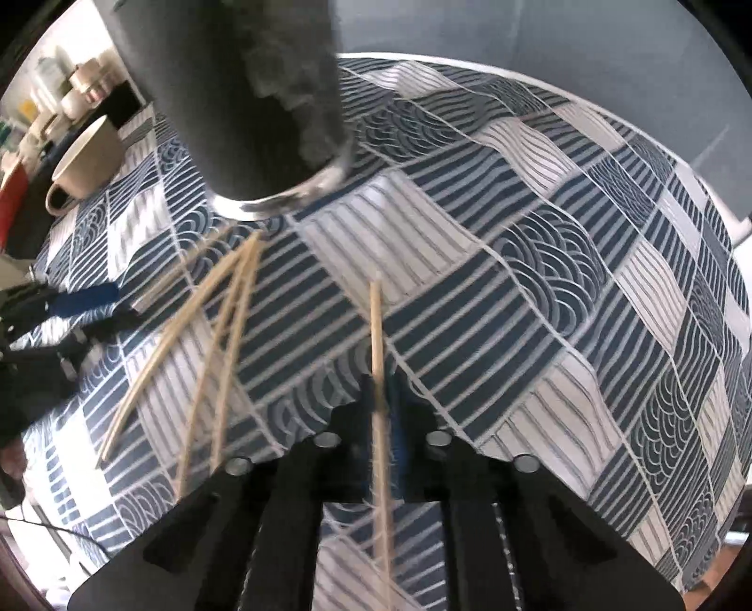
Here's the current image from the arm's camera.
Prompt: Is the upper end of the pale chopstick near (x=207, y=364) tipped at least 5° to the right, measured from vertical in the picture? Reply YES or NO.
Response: YES

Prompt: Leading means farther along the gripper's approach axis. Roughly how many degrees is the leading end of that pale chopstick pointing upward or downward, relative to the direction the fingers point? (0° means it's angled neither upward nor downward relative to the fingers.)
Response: 58° up

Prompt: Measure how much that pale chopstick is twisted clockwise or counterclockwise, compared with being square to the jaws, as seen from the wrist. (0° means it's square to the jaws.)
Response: 17° CW

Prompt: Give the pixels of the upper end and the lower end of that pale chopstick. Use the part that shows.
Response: (x=258, y=233) and (x=179, y=500)

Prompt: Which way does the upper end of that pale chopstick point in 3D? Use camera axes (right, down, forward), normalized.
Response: [0.25, -0.91, 0.32]

